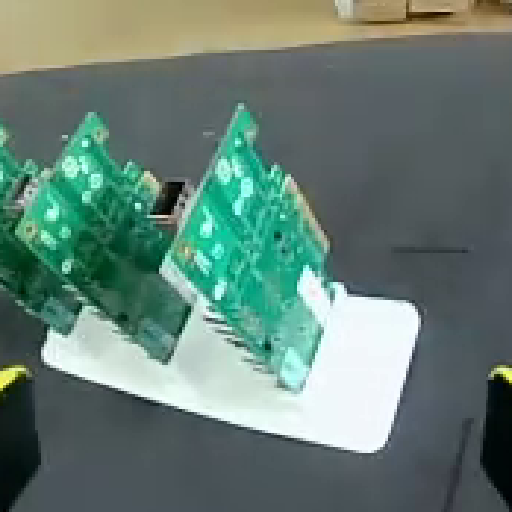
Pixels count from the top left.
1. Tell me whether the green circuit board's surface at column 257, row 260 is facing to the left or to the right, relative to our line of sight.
right
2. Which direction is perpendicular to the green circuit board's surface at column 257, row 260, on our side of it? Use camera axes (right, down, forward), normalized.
[0.85, 0.09, -0.51]
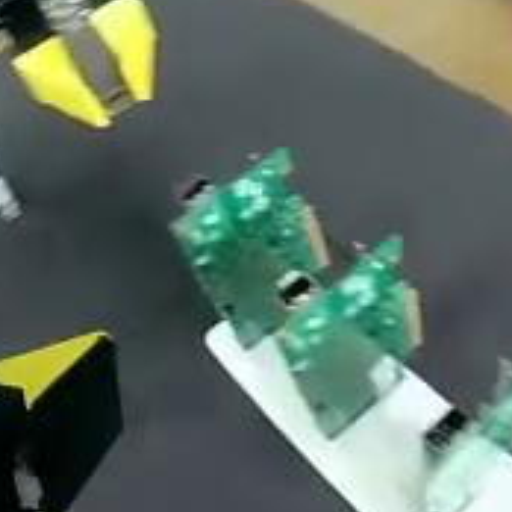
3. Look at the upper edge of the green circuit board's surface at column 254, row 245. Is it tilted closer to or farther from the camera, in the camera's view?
closer
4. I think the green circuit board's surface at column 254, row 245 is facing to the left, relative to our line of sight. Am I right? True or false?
false
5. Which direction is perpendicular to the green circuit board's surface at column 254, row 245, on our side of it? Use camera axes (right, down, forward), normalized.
[0.57, 0.55, -0.62]
